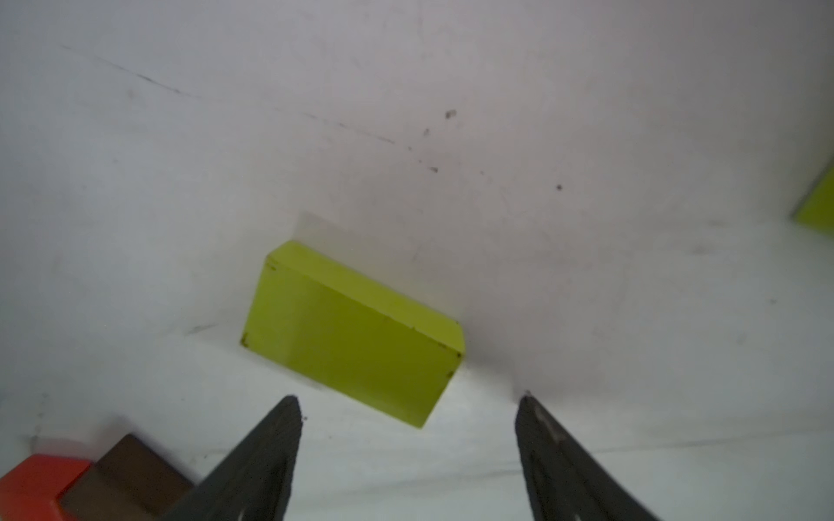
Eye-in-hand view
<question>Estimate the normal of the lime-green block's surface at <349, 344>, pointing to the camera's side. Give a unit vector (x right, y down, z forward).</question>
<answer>x=-0.04, y=0.31, z=-0.95</answer>
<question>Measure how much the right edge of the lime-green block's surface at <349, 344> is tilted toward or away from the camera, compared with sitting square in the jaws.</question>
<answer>5° toward</answer>
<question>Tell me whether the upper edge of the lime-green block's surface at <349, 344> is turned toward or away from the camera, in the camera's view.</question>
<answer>toward</answer>
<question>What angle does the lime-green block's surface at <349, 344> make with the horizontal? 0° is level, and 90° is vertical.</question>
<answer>2°</answer>
